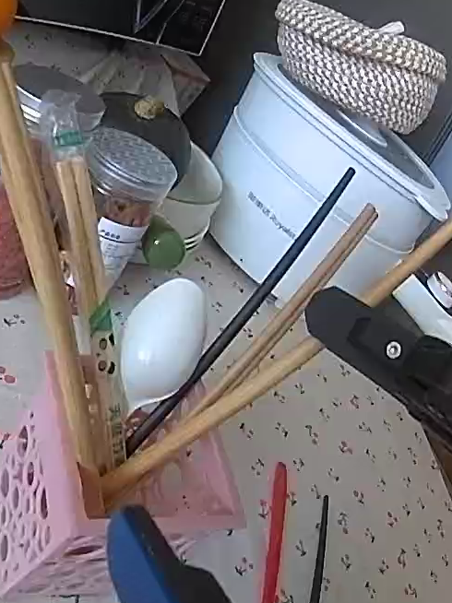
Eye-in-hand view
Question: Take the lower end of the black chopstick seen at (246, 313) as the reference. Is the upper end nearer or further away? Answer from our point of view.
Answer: further away

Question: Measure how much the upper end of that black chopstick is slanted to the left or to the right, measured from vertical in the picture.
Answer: 39 degrees right

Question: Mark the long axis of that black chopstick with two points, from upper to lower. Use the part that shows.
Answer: (353, 167) and (126, 451)

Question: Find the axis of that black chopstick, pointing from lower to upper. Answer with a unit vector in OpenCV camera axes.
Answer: (0.63, -0.74, 0.24)

